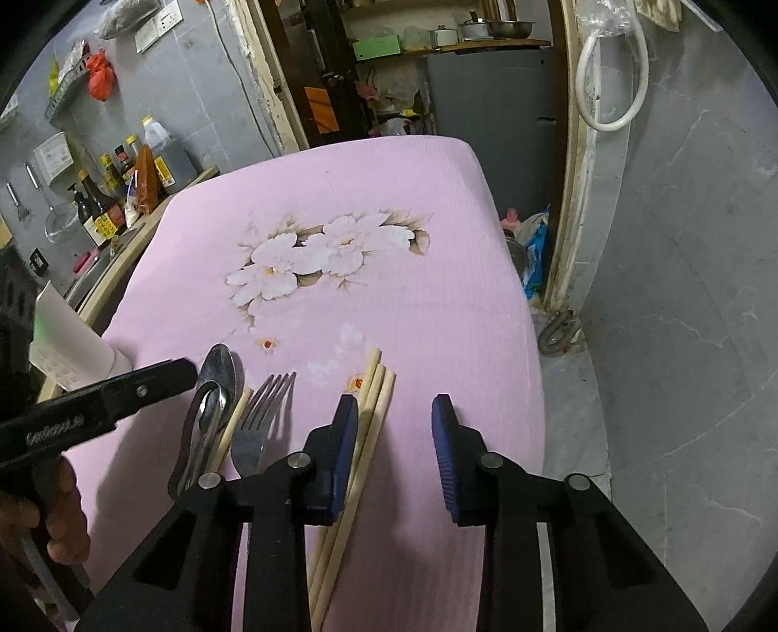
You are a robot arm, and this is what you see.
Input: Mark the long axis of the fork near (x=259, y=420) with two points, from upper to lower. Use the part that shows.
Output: (x=286, y=367) and (x=235, y=474)
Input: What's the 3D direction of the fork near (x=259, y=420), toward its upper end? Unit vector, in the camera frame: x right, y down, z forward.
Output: (0.15, -0.60, 0.79)
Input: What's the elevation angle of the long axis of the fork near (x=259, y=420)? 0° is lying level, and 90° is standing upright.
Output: 14°
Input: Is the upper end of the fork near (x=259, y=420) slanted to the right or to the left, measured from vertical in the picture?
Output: right
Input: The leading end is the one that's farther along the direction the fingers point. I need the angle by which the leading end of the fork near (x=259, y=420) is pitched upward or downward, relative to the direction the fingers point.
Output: 24° up
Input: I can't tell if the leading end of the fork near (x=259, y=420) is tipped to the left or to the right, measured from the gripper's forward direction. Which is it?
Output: right
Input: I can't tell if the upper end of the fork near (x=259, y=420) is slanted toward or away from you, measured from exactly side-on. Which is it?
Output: away
